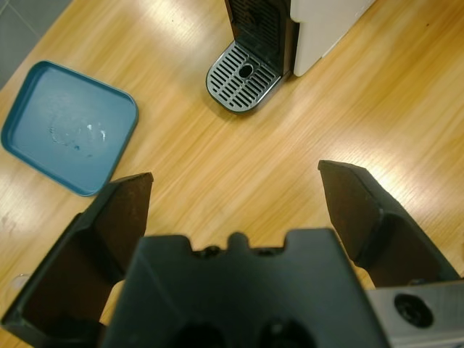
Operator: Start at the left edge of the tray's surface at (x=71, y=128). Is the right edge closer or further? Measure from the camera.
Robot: Closer.
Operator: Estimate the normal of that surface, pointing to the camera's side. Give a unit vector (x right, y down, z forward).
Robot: (-0.18, -0.14, -0.97)
